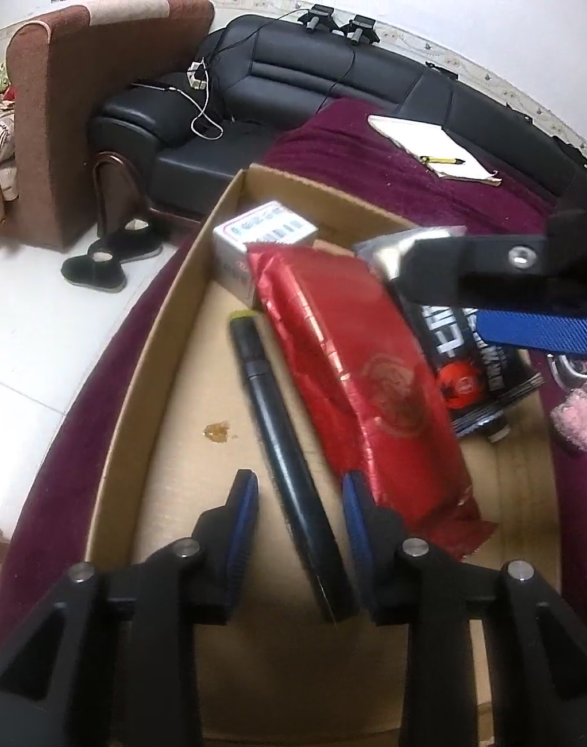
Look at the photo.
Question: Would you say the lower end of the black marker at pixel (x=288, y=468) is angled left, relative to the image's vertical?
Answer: No

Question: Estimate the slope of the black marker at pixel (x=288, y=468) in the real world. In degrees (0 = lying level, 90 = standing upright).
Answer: 3 degrees

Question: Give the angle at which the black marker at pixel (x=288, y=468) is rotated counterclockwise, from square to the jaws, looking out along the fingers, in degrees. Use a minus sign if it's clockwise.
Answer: 23

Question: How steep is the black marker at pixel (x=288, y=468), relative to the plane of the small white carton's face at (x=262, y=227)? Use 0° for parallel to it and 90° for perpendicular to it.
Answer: 4 degrees

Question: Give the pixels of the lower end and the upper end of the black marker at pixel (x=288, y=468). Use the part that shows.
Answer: (x=343, y=620) and (x=239, y=312)

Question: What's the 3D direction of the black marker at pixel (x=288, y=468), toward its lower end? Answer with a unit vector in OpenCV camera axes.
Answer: x=0.31, y=0.88, z=-0.35

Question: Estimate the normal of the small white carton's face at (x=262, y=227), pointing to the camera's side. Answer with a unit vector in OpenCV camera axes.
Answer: x=0.21, y=-0.49, z=-0.84

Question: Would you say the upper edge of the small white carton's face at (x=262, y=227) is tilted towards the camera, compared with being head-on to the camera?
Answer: No

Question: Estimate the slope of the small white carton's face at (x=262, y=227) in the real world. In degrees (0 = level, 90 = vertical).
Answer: 5 degrees

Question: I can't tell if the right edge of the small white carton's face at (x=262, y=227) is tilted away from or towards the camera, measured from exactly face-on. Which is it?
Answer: Away

